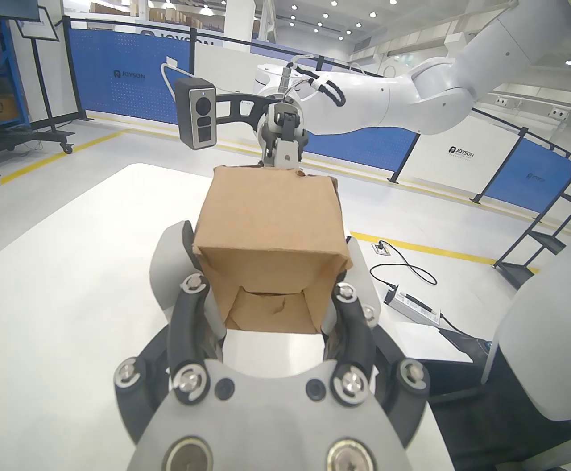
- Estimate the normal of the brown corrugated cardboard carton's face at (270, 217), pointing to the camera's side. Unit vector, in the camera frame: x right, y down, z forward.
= (0.11, -0.66, -0.75)
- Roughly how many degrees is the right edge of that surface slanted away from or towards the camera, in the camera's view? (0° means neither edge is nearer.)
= Away by 5 degrees.
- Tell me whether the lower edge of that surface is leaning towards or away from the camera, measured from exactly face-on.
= Towards.
